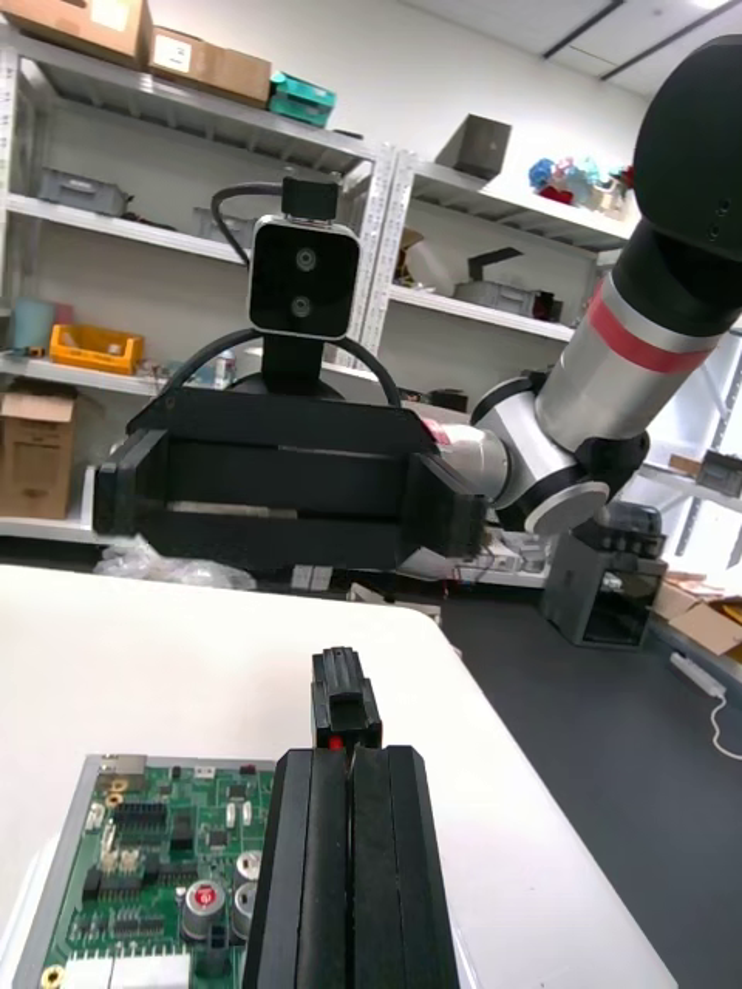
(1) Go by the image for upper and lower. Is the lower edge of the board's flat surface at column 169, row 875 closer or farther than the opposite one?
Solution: Closer
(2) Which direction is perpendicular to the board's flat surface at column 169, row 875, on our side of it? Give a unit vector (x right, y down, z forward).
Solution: [0.21, -0.95, -0.24]
